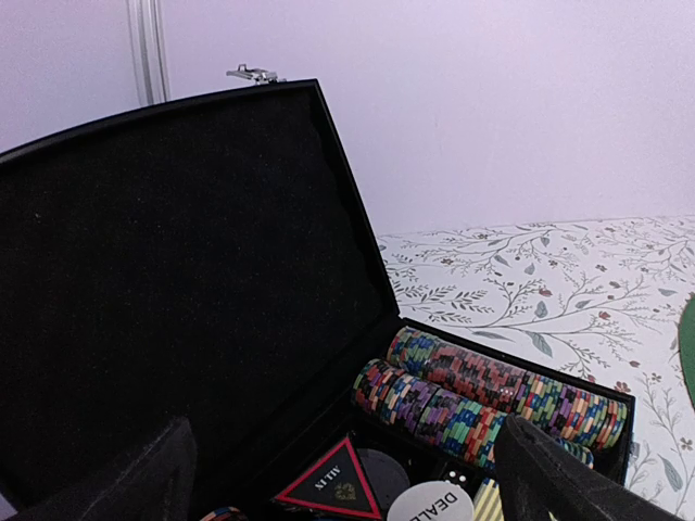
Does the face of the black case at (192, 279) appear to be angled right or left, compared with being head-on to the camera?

right

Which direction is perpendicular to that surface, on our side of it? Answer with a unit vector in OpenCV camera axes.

x=0.76, y=-0.01, z=-0.65

